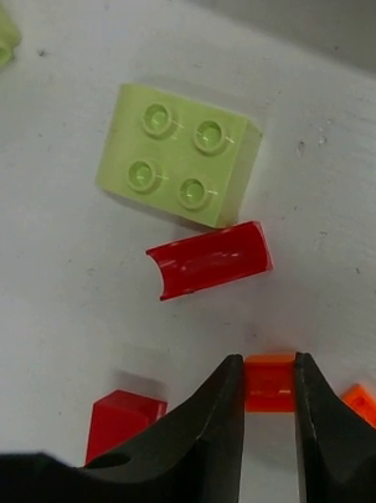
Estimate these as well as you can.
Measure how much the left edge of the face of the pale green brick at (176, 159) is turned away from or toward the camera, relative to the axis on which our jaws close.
10° away
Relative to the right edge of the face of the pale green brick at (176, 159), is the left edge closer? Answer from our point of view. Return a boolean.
False
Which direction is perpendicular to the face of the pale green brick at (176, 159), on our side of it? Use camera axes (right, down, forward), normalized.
x=-0.37, y=0.00, z=-0.93
